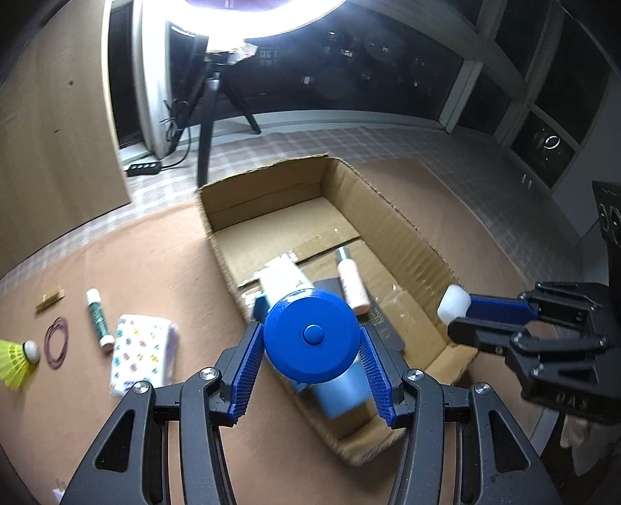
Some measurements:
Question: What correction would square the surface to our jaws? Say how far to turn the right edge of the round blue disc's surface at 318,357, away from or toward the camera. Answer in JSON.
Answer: {"turn": "toward", "degrees": 4}

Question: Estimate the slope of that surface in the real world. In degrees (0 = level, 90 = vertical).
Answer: 15°

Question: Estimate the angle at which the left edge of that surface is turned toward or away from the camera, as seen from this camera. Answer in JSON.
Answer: {"direction": "toward", "degrees": 6}

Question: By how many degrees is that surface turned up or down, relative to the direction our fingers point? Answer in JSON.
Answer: {"direction": "up", "degrees": 36}

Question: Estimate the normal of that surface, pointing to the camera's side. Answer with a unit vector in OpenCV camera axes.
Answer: [0.07, -0.39, -0.92]

